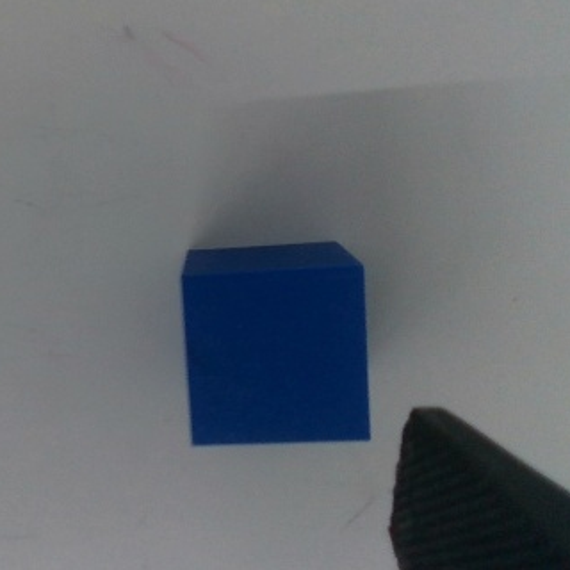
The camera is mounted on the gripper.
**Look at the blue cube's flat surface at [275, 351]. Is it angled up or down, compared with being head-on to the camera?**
Down.

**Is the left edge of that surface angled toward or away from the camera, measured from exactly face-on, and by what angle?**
Toward by 4 deg.

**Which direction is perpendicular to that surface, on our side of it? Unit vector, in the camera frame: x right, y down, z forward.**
[0.07, 0.17, -0.98]

